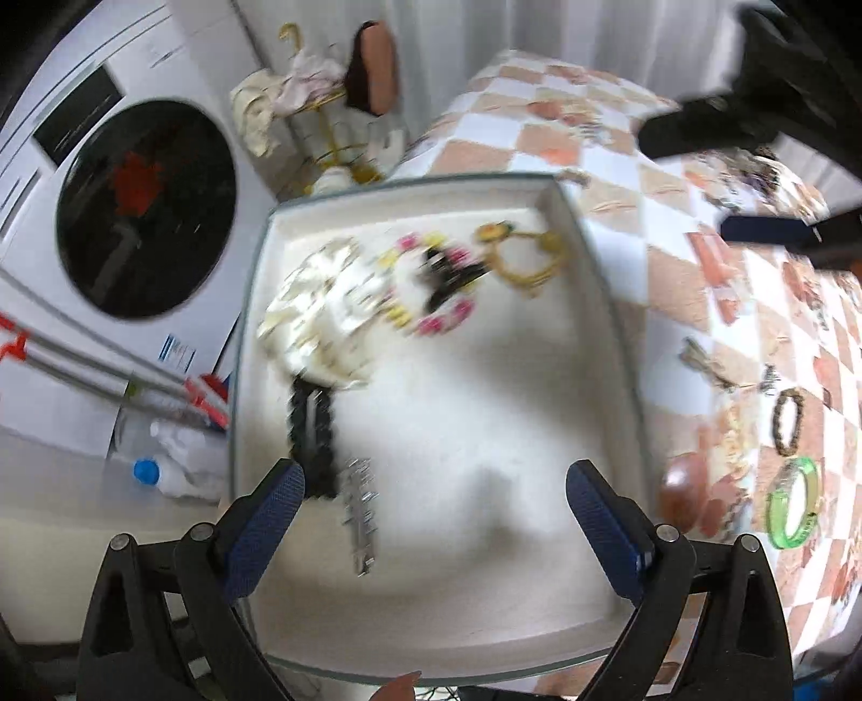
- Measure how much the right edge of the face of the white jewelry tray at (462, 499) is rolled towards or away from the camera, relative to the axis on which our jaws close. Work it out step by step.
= Normal (right, down, forward): [-0.08, -0.36, -0.93]
Line between the fingertips: [1.00, 0.01, 0.00]
Result: Towards by 5°
